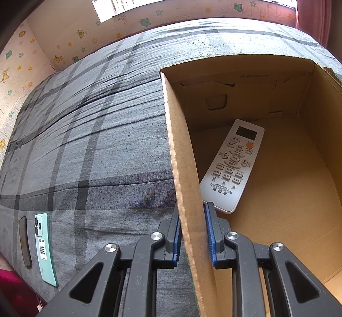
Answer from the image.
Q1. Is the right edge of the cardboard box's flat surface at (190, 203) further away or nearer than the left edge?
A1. Further away

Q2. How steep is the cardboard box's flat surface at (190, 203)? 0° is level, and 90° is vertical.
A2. 77 deg

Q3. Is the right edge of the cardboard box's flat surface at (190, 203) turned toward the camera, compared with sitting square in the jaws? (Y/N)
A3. N

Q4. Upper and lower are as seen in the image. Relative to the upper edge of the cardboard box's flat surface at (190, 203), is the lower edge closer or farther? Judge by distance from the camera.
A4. Closer

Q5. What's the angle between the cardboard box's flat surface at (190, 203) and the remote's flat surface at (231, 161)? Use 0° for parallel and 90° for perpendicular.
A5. 76 deg

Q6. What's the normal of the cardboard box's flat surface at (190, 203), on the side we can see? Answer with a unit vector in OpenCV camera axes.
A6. (0.88, -0.32, -0.34)

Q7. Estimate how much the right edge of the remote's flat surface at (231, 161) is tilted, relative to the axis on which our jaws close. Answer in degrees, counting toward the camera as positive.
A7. 8

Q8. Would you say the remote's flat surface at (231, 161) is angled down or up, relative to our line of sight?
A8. Up

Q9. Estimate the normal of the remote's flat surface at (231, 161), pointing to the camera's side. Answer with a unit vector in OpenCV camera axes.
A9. (-0.24, -0.56, -0.80)

